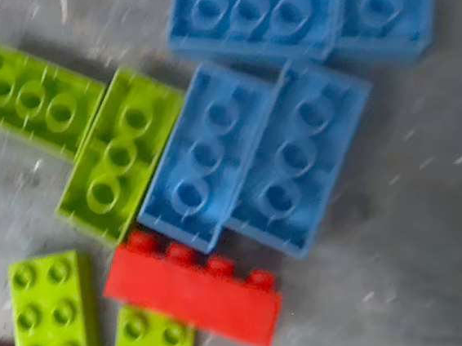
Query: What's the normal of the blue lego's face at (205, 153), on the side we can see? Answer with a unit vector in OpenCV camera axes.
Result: [-0.07, -0.08, -0.99]
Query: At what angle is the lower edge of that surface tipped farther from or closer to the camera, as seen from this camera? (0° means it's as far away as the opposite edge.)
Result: Closer to the camera by 6 degrees.
